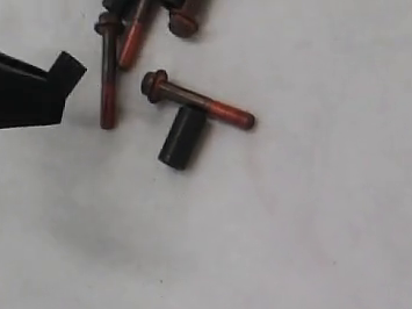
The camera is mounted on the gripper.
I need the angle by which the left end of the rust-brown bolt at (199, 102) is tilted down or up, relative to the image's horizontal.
up by 21 degrees
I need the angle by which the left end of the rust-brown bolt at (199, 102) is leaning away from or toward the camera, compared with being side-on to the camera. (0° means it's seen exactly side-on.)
away by 25 degrees
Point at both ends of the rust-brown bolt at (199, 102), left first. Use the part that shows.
(142, 80) and (255, 123)
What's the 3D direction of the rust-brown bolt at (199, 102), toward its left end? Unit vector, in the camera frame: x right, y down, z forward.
x=-0.85, y=-0.37, z=0.37
